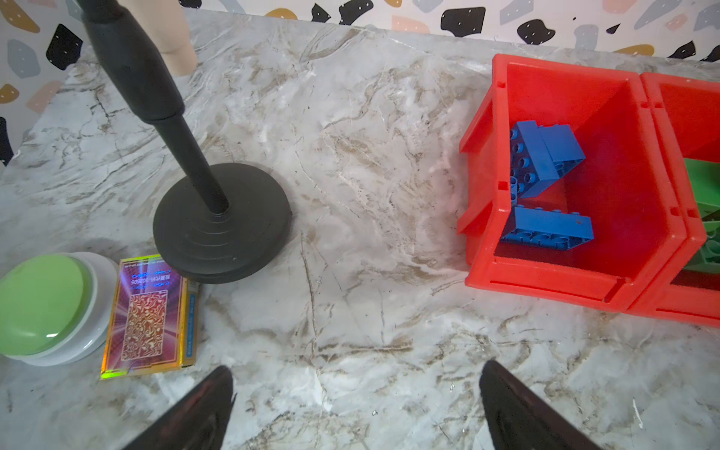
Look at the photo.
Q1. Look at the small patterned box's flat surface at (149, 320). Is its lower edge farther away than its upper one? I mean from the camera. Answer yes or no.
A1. no

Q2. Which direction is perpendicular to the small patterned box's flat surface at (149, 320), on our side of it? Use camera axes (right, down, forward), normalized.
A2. x=0.03, y=-0.40, z=-0.92

